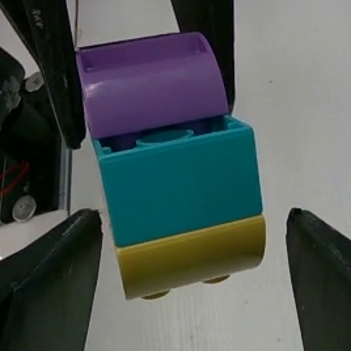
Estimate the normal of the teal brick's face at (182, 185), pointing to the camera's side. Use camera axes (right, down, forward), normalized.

x=0.14, y=0.26, z=-0.95

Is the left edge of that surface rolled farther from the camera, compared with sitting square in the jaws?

No.

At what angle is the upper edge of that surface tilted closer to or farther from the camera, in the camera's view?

Closer by 17°.

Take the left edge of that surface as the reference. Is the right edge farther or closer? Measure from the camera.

Farther.

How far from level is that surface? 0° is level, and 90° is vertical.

53°.

